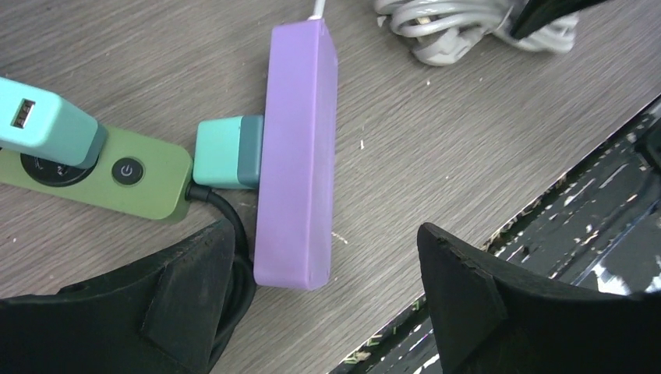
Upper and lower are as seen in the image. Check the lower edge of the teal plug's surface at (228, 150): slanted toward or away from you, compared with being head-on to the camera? Toward
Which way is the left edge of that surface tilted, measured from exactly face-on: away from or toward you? Away
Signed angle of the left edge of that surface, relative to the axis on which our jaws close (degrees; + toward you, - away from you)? -15
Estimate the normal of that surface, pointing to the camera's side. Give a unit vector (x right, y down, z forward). x=-0.25, y=-0.12, z=-0.96
